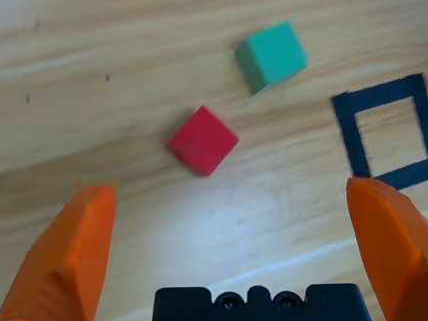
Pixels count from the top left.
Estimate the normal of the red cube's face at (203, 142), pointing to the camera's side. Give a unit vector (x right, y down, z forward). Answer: x=0.16, y=-0.06, z=-0.98
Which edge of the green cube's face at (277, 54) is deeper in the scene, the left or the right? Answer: The right edge.
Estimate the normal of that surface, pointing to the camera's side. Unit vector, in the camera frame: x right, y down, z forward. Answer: x=0.17, y=-0.06, z=-0.98
